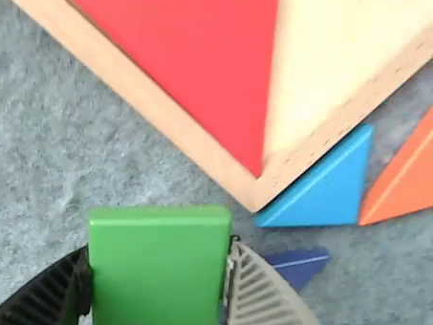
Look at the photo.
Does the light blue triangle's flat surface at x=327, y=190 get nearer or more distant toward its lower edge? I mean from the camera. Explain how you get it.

Normal (right, down, forward): [0.17, 0.33, -0.93]
Result: More distant

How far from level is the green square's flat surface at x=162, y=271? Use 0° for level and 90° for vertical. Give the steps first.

Normal (right, down, forward): [0.14, 0.31, -0.94]
Up: [0.16, 0.36, -0.92]
Result: 3 degrees

